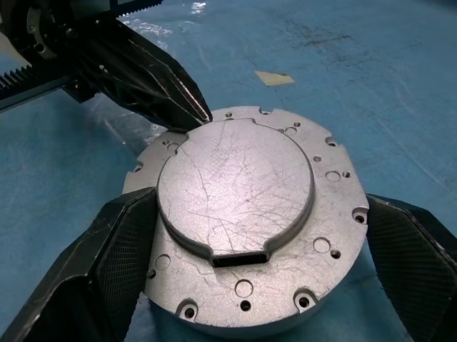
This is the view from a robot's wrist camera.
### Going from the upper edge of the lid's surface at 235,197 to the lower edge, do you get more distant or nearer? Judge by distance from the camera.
nearer

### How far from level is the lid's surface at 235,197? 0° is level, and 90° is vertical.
7 deg

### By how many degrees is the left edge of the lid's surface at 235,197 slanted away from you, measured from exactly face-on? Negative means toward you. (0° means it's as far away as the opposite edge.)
8

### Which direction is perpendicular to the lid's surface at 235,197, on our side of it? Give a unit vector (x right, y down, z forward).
[-0.13, -0.65, -0.75]

